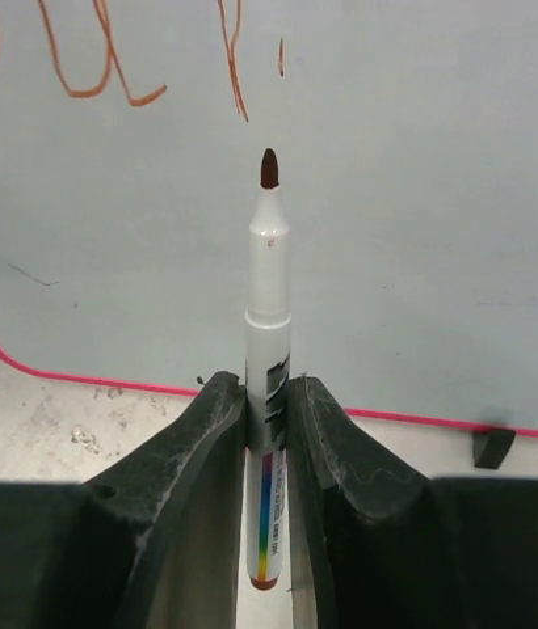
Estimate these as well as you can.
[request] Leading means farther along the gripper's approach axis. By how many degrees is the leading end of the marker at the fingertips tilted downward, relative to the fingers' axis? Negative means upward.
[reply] -65
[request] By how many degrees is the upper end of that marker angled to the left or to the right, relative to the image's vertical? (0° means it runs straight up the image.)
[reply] 1 degree right
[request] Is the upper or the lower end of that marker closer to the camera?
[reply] Upper
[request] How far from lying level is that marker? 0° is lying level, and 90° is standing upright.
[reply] 36 degrees
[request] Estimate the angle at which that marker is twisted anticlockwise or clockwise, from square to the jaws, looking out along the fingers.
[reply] 1 degree clockwise
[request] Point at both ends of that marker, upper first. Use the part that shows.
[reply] 270,148 and 264,589
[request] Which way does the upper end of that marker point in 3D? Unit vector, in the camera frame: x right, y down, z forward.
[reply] (0.01, -0.90, -0.43)
